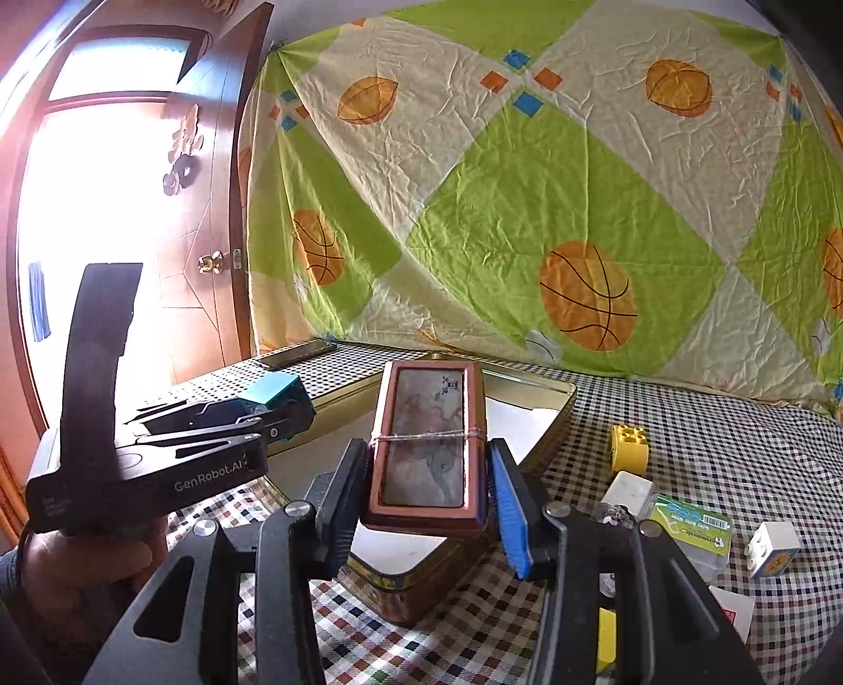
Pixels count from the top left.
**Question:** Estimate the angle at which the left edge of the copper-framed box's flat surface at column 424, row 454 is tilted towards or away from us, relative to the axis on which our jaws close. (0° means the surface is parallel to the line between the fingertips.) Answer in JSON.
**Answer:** {"direction": "away", "degrees": 4}

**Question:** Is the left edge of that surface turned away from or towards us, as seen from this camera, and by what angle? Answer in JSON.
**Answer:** {"direction": "away", "degrees": 4}

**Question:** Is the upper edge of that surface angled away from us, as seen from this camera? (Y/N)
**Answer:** Y

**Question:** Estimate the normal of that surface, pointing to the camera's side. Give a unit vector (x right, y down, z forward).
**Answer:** [-0.07, -0.73, -0.68]

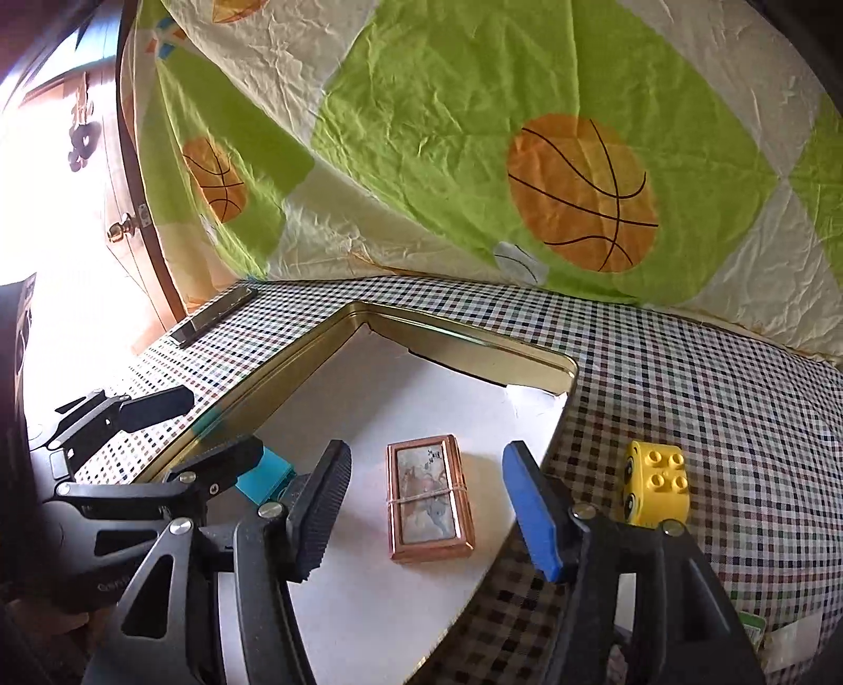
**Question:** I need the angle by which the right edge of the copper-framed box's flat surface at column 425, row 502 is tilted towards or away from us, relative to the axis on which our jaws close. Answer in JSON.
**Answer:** {"direction": "towards", "degrees": 9}

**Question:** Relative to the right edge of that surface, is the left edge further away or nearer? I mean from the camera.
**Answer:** Further away

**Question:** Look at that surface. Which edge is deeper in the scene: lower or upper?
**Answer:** Upper

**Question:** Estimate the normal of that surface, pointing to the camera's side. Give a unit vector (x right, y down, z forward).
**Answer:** [-0.15, -0.79, -0.59]

